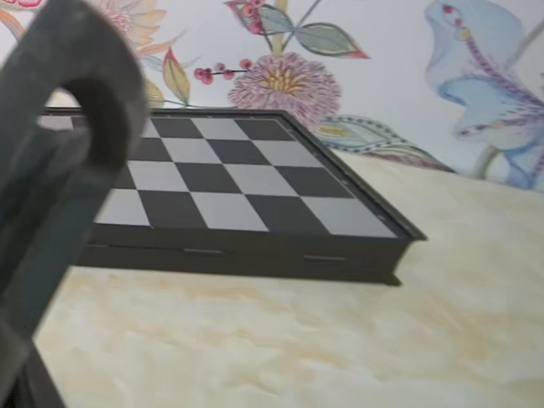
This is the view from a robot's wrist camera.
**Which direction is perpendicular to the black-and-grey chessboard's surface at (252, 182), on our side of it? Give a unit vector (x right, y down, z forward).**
(0.31, -0.78, -0.54)

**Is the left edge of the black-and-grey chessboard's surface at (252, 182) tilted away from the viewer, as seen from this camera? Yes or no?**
no

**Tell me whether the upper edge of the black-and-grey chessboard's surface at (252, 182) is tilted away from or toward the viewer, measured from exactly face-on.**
away

